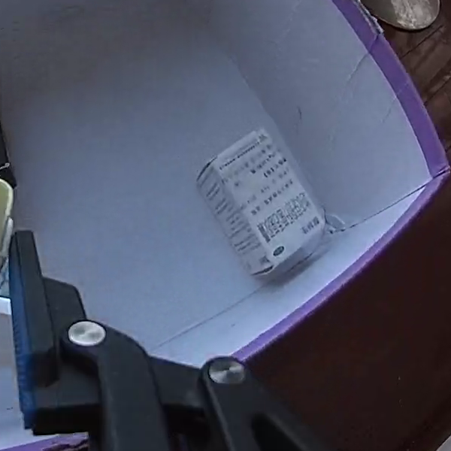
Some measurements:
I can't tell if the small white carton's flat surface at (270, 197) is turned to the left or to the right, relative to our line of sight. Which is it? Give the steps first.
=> Normal (right, down, forward): x=0.28, y=-0.22, z=-0.93
Result: Right.
